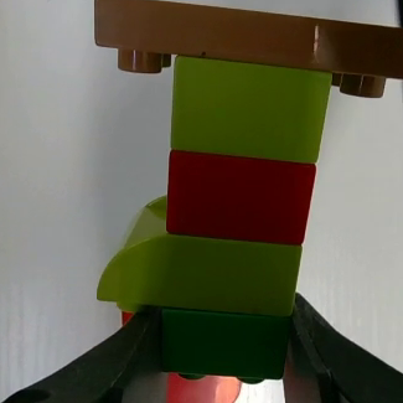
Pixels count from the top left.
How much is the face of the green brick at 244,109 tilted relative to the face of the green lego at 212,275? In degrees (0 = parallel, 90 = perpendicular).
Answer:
3 deg
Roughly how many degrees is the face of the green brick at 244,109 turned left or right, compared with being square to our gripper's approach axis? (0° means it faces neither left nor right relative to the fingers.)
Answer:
1 deg left
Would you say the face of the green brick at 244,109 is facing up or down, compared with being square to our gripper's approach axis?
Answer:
up
